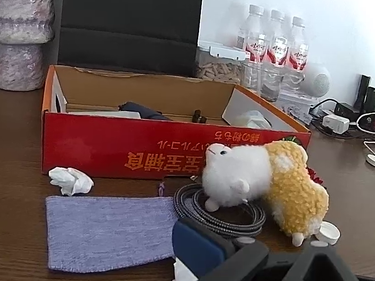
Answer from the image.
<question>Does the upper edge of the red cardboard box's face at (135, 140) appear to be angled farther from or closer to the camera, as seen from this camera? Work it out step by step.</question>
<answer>Normal (right, down, forward): x=0.32, y=0.46, z=-0.83
Result: Closer to the camera</answer>
